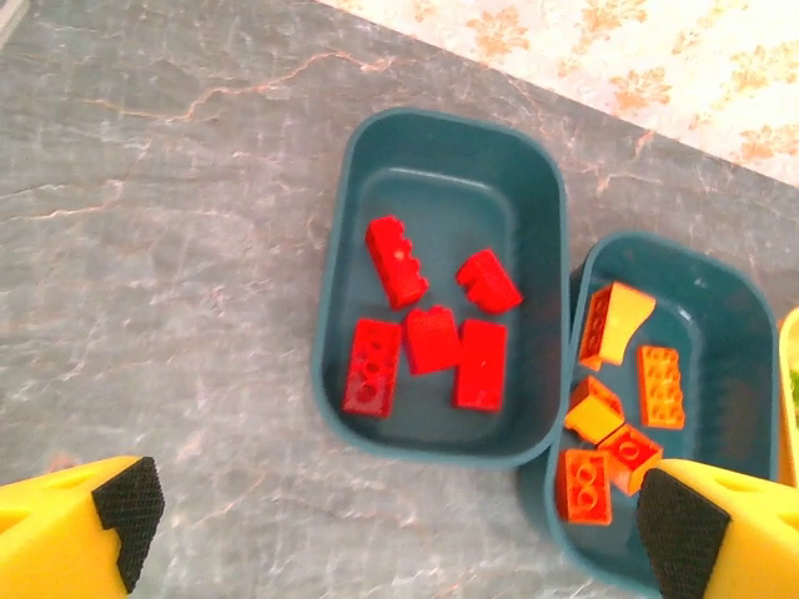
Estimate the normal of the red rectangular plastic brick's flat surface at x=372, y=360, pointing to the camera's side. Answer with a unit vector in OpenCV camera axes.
(0.22, -0.27, -0.94)
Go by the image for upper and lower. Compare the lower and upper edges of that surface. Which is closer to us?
the lower edge
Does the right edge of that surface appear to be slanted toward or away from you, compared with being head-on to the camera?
away from me
